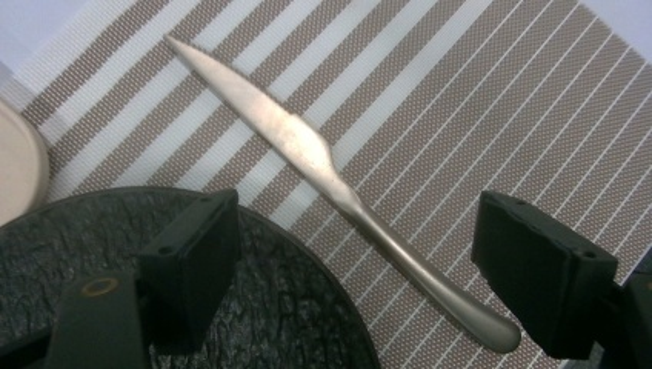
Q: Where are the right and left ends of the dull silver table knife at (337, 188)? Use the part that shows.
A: (507, 356) and (174, 28)
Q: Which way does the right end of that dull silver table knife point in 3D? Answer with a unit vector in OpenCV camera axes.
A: x=0.71, y=0.70, z=-0.02
